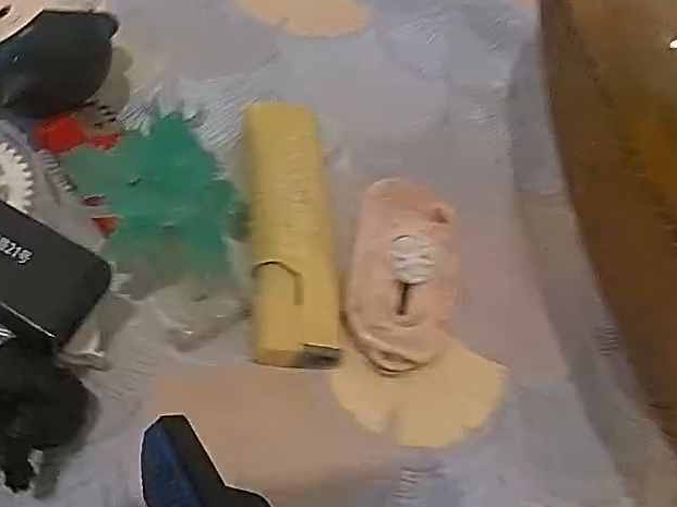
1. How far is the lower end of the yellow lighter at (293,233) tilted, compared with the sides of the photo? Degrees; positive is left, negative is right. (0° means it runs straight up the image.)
-5
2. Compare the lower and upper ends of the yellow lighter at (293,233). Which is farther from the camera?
The upper end
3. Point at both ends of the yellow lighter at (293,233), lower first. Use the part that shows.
(300,367) and (277,99)
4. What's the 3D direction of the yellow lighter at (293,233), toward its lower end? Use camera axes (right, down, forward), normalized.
[0.10, 0.87, -0.48]
